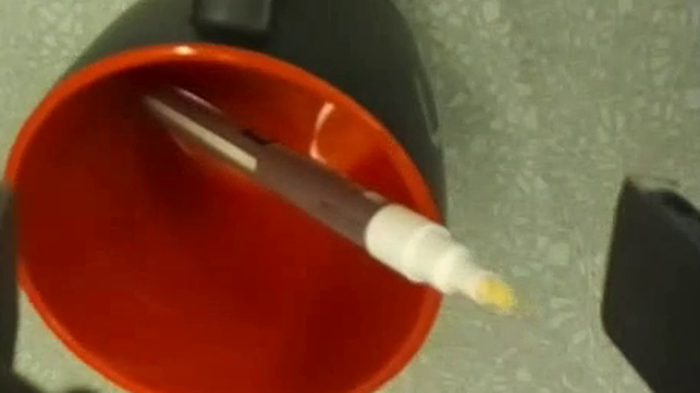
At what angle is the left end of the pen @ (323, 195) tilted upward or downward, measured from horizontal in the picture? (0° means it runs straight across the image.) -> upward by 30°
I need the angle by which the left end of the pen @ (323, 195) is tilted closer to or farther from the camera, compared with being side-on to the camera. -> farther from the camera by 48°
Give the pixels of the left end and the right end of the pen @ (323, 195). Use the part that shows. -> (146, 94) and (515, 305)
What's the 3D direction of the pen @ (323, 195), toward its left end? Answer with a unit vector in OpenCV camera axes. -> (-0.62, -0.35, 0.71)
